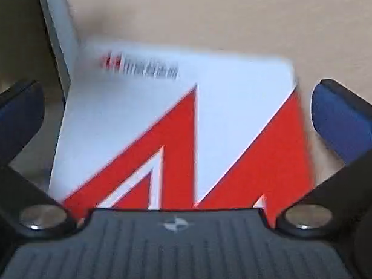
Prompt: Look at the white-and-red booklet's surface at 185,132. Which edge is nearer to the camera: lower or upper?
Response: the lower edge

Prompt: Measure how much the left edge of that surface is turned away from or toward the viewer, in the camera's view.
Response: 6° toward the viewer

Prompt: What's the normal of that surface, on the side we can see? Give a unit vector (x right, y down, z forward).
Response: [0.10, -0.38, -0.92]

